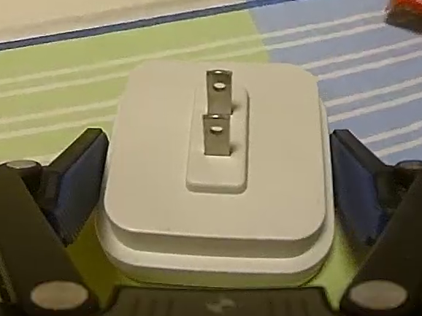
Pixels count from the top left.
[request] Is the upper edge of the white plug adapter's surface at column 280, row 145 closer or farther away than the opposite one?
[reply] farther away
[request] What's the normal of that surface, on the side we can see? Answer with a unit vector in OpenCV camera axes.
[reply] (0.00, -0.47, -0.88)
